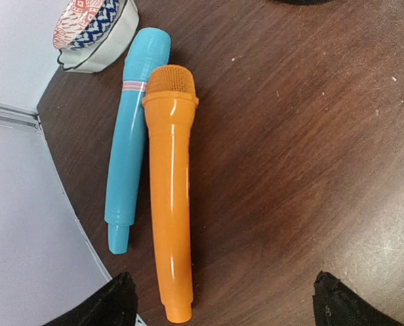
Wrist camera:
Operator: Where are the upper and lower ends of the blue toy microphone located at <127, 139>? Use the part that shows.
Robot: <151, 27> and <118, 253>
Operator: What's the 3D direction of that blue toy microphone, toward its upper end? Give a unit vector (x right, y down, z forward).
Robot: [0.16, -0.98, -0.08]
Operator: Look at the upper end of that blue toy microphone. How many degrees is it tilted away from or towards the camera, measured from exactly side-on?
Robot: 2 degrees towards
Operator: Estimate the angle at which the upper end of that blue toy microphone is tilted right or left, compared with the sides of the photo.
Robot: 8 degrees right
